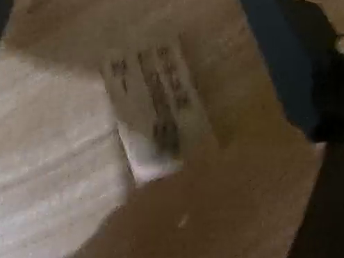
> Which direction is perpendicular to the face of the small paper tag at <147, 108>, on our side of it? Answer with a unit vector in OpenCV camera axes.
[-0.28, 0.23, -0.93]
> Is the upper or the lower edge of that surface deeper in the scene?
lower
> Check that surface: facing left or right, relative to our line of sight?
left
